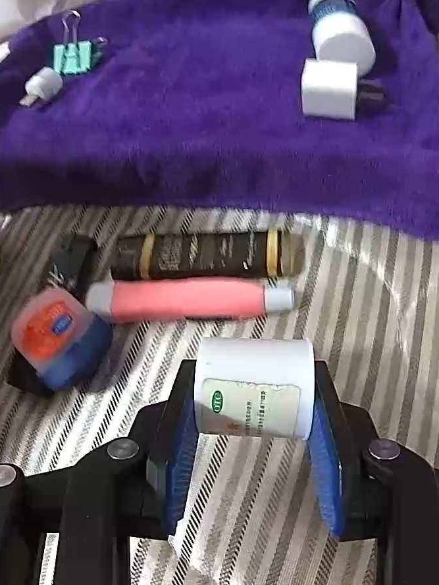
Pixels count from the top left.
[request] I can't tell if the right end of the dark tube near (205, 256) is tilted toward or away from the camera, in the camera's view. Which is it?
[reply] Toward the camera
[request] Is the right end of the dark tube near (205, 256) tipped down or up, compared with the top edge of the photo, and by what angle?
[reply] Up by 2 degrees
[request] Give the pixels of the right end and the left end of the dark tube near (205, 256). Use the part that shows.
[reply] (303, 252) and (109, 260)
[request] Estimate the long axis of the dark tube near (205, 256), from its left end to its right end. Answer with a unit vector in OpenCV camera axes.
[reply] x=0.98, y=-0.02, z=-0.21
